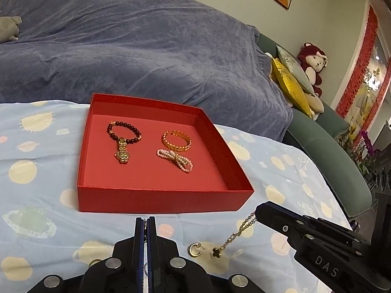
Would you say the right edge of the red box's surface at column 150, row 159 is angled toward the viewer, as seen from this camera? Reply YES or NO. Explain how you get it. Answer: Normal (right, down, forward): (0.37, -0.76, -0.53)
Result: NO
